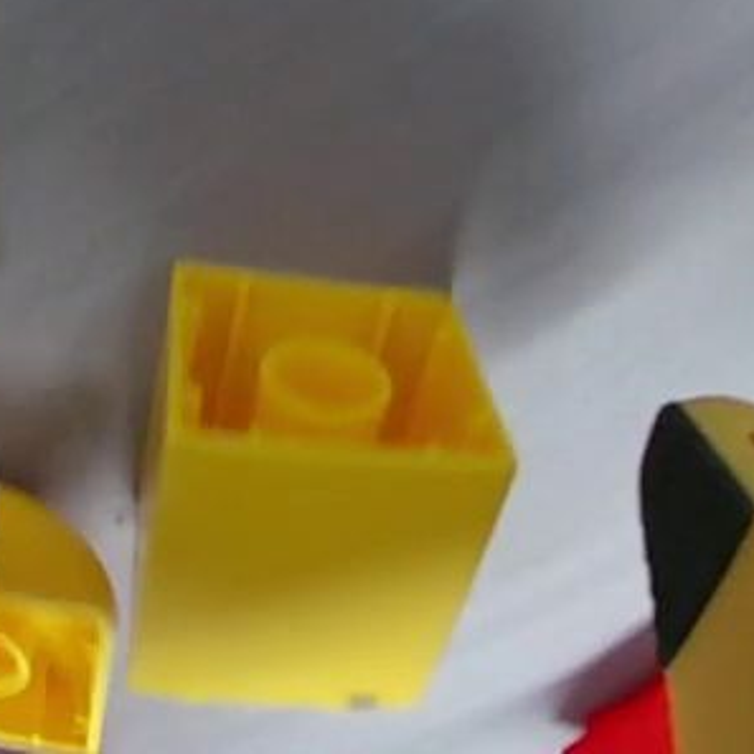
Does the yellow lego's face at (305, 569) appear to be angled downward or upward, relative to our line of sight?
Downward.
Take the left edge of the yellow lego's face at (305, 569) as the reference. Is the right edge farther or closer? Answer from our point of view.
Farther.
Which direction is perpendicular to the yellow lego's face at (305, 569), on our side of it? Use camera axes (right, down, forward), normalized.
x=0.21, y=0.53, z=-0.82
